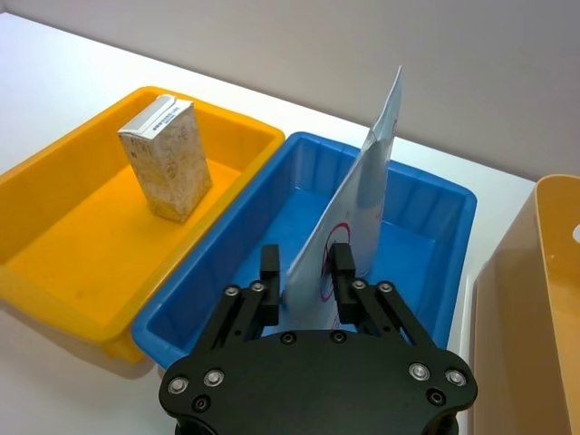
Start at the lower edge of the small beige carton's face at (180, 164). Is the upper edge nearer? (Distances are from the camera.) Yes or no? Yes.
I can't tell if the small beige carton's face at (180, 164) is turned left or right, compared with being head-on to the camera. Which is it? Right.
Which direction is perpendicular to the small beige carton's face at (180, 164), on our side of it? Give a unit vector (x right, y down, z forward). (0.93, 0.27, -0.26)
